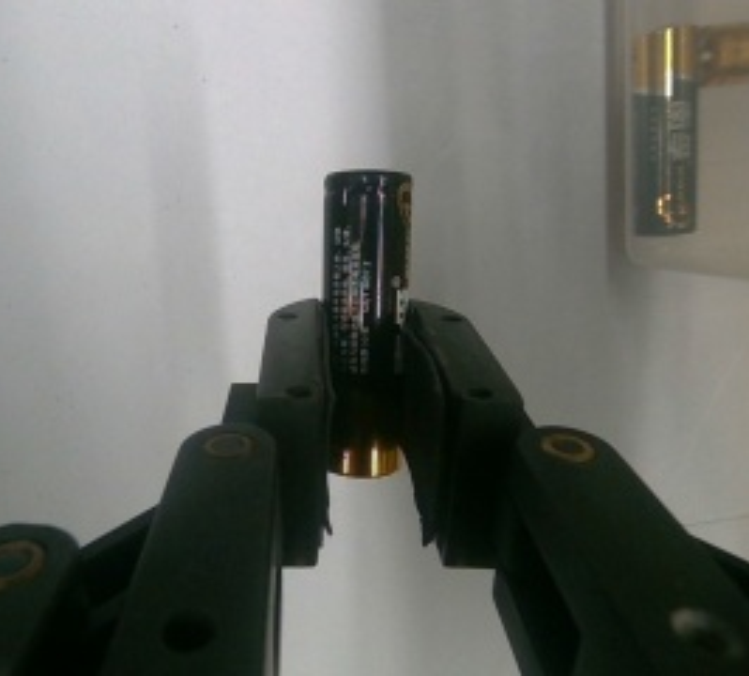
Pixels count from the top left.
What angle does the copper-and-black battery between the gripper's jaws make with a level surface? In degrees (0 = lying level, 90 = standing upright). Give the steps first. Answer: Ends: lower (365, 474); upper (366, 172)
Axis, upper to lower (right, down, forward): (-0.01, 0.98, 0.19)
Up: (0.18, 0.18, -0.97)
Result: 0°.
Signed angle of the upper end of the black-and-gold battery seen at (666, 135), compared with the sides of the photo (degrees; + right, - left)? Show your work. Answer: Ends: upper (670, 27); lower (662, 235)
Result: 2
